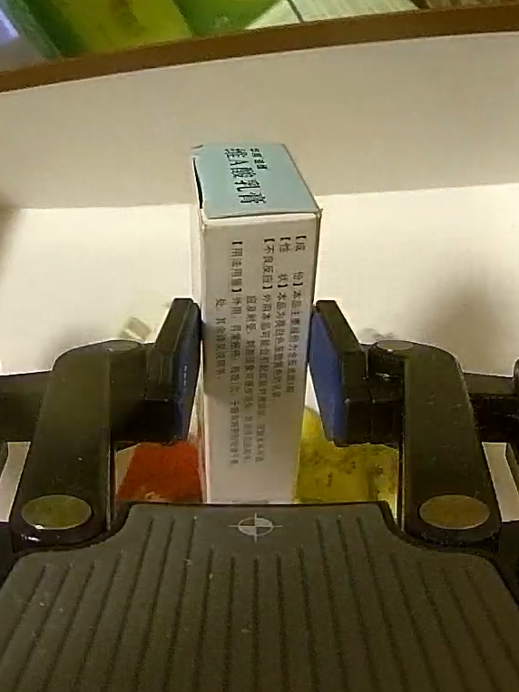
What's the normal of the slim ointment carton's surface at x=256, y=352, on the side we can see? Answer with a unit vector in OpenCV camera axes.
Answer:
(0.15, 0.67, -0.73)
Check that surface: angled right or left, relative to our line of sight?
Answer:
Right
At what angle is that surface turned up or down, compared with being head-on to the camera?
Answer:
Down by 43 degrees
